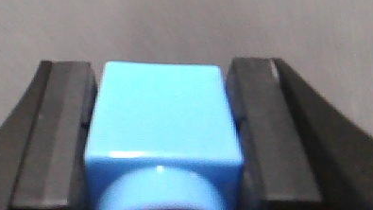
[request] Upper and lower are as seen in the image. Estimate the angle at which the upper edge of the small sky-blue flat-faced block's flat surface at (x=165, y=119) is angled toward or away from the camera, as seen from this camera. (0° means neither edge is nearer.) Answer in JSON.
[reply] {"direction": "away", "degrees": 50}
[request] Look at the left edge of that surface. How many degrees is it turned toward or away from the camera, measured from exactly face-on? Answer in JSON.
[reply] {"direction": "toward", "degrees": 7}
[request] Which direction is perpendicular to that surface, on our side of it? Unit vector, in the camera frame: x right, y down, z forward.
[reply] (0.10, -0.78, -0.61)
